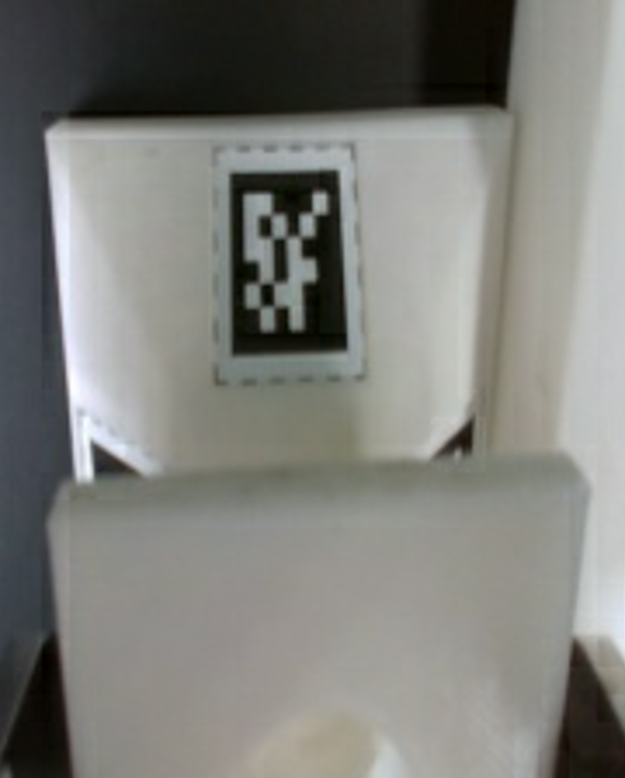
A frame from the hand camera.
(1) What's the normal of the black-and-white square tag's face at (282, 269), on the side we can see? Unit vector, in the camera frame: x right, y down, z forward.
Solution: x=0.11, y=0.02, z=-0.99
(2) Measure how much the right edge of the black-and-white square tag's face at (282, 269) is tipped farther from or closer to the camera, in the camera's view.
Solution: 3° farther from the camera
